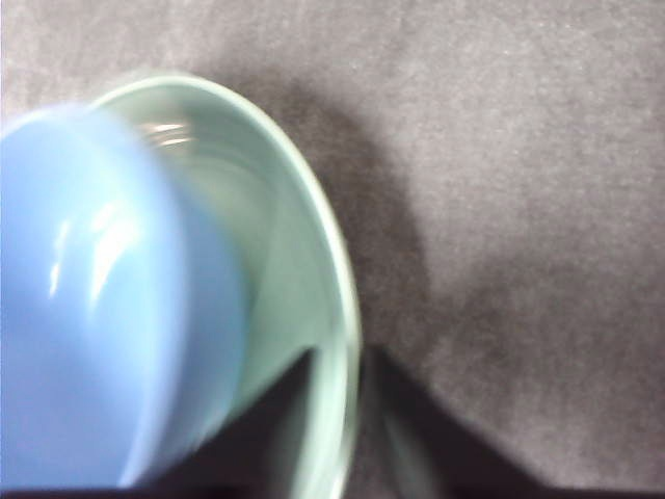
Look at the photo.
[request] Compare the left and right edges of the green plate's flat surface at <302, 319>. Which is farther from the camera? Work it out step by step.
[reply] Normal (right, down, forward): x=-0.57, y=-0.07, z=-0.82
Result: The left edge.
